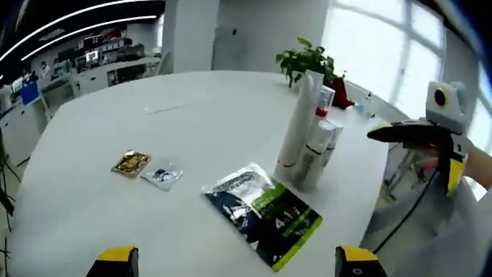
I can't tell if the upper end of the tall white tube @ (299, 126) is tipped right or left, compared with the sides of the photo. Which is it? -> right
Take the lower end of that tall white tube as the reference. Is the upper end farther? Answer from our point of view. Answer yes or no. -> no
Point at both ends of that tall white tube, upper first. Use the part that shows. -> (316, 72) and (278, 179)
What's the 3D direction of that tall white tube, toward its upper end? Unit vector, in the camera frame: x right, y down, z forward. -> x=0.19, y=-0.86, z=-0.47
